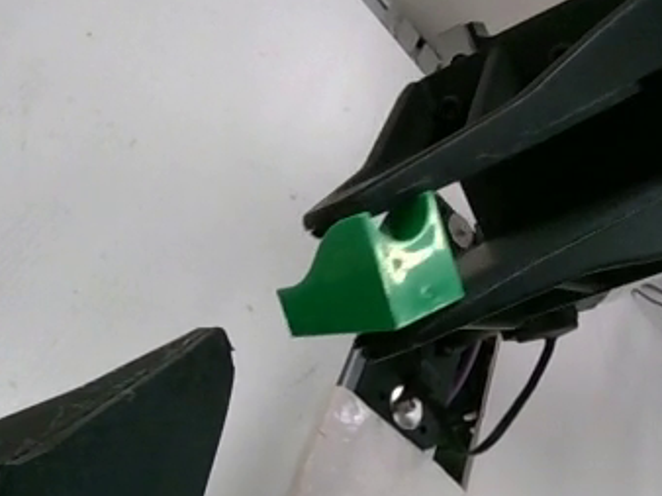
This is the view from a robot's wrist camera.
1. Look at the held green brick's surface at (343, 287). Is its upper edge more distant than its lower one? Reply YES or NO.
NO
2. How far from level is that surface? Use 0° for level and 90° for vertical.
79°
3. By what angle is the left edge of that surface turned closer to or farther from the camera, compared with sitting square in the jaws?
39° farther from the camera
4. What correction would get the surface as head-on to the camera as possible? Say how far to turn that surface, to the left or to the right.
turn it 51° to the right
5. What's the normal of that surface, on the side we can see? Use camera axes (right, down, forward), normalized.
(-0.75, 0.28, -0.60)
